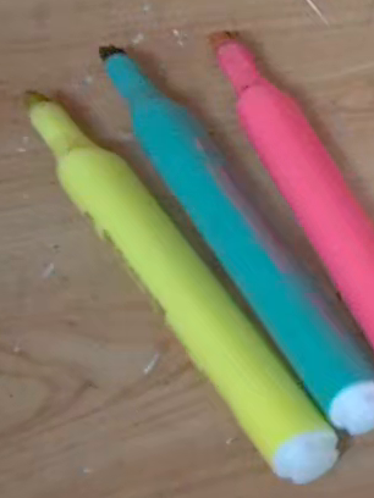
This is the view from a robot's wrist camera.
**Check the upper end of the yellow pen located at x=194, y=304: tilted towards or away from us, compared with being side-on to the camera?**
away

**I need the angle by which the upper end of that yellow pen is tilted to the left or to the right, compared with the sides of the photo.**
left by 37 degrees

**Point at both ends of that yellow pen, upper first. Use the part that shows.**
x=33, y=93 and x=323, y=474

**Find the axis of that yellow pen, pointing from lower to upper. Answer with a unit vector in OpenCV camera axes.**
x=-0.42, y=-0.66, z=0.62

